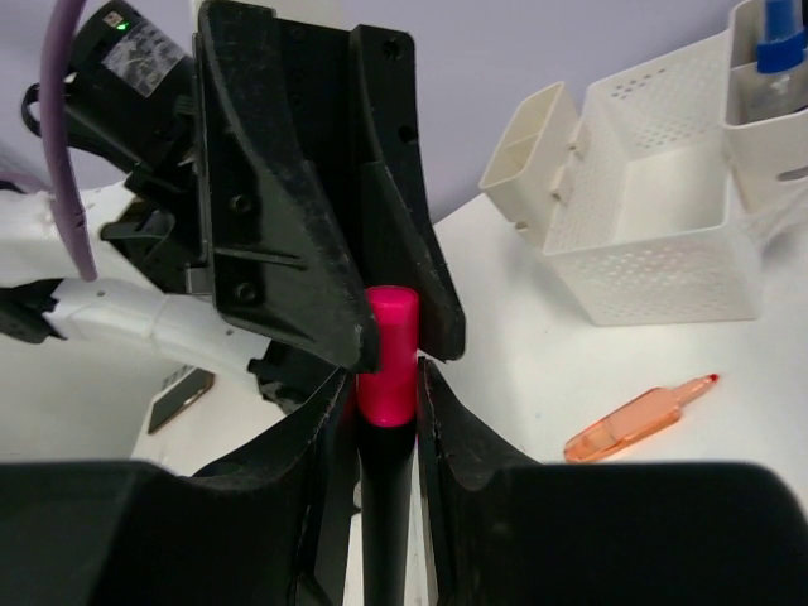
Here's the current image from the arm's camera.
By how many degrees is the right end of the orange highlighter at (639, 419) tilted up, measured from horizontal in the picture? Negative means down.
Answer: 28
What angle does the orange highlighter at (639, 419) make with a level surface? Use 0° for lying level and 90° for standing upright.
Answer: 0°
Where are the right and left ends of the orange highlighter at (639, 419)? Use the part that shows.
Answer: (718, 376) and (565, 459)
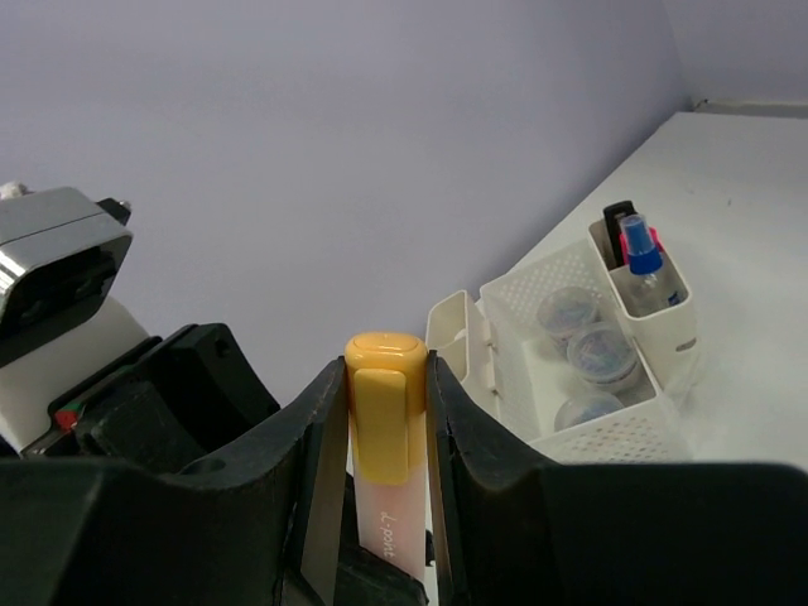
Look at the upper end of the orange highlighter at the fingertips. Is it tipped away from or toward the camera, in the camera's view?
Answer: Toward the camera
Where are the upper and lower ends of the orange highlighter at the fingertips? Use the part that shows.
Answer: (387, 332) and (392, 583)
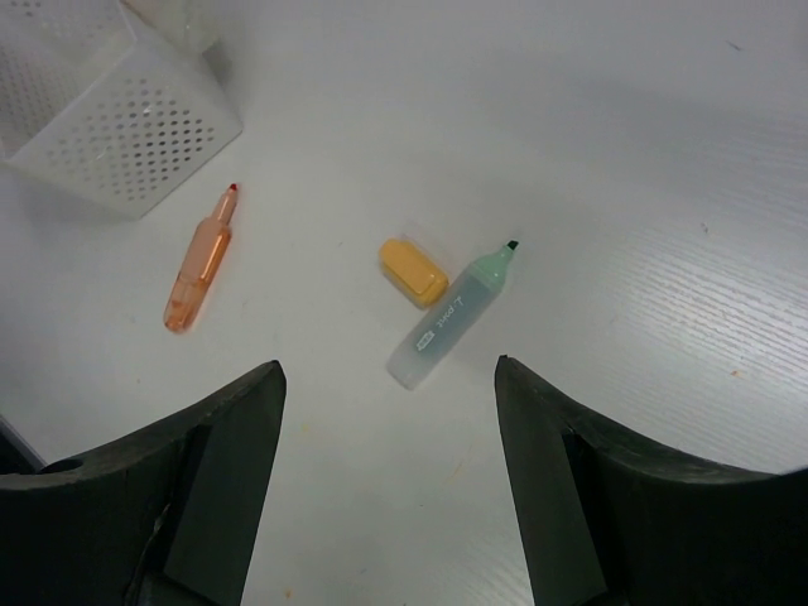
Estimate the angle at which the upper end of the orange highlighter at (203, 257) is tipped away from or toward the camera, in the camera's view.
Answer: 1° away from the camera
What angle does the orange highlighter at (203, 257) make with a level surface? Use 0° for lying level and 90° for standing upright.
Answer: 0°
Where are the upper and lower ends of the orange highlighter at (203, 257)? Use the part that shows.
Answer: (235, 184) and (172, 331)
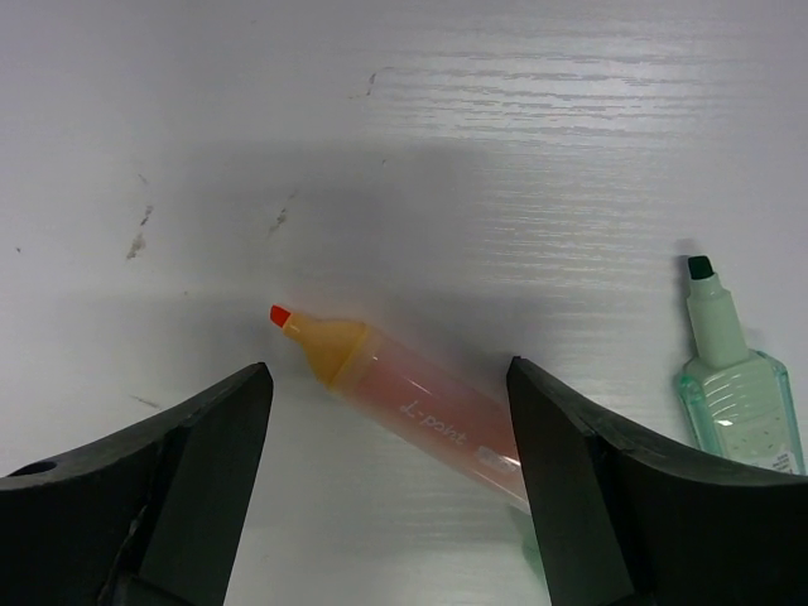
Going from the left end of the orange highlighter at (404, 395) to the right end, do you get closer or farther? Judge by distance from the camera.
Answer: Farther
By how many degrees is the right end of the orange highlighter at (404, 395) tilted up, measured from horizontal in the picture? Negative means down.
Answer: -34
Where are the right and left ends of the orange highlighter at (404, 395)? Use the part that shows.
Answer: (542, 488) and (274, 305)
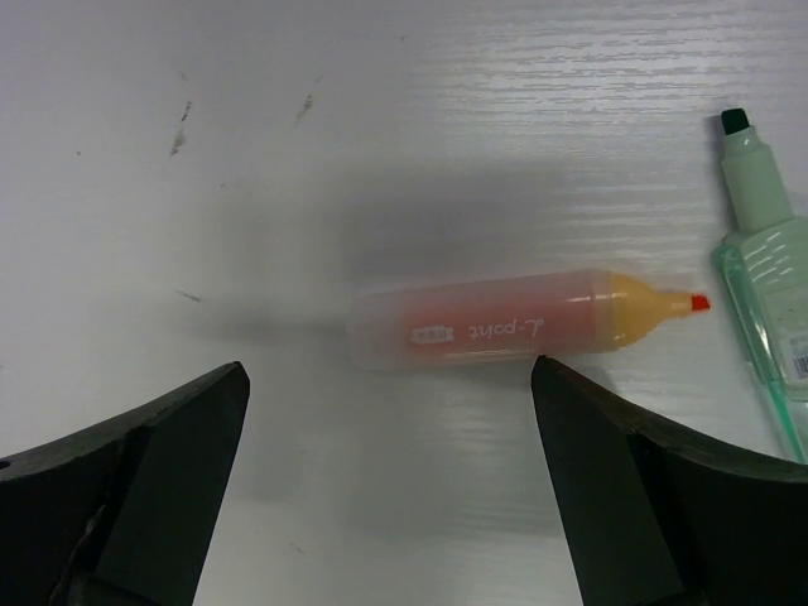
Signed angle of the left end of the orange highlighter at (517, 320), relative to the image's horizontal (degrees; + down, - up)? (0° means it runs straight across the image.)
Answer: 6
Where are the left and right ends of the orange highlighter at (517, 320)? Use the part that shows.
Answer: (349, 339) and (709, 299)
